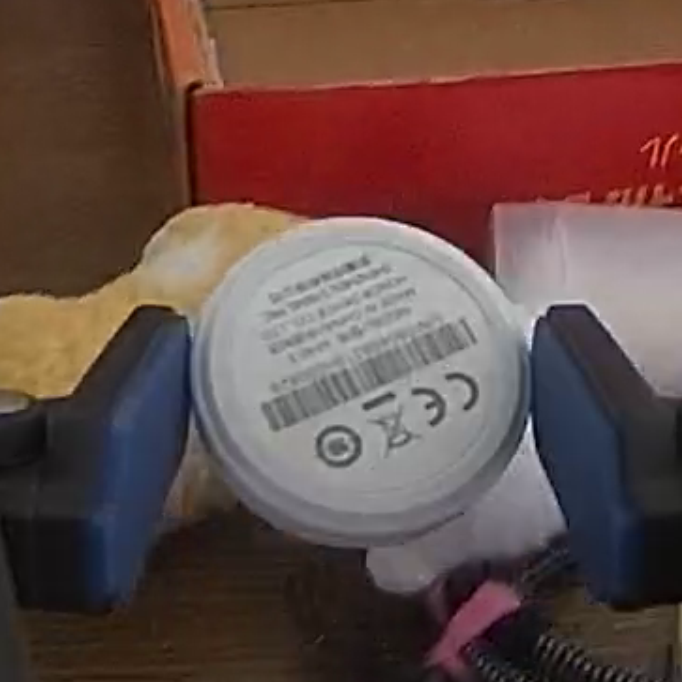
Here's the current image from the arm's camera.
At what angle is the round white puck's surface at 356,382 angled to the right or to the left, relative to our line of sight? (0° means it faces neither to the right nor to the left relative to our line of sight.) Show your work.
Normal (right, down, forward): x=-0.05, y=-0.45, z=-0.89
Result: left by 3°
